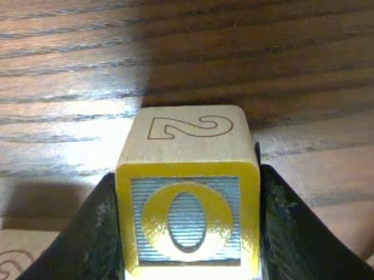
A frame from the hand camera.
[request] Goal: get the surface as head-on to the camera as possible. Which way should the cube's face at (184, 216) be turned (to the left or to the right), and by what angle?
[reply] Turn it right by 3°
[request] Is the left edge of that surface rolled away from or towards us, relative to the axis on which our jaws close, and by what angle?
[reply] Away by 3°
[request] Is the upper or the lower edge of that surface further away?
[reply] Lower
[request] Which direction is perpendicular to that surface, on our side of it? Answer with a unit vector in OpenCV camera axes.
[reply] [-0.03, 0.40, -0.92]
